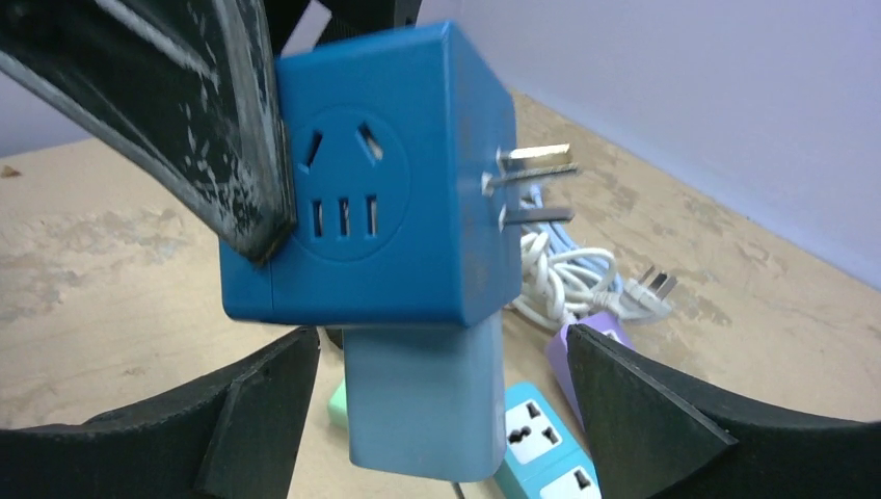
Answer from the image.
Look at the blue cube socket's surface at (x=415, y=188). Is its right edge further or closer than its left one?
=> closer
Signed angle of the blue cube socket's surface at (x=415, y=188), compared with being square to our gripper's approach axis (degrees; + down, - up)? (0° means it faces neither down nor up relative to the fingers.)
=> -40
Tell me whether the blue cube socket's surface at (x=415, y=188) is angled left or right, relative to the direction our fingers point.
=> left
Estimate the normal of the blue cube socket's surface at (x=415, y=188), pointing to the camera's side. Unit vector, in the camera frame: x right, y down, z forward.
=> (-0.31, 0.09, -0.95)
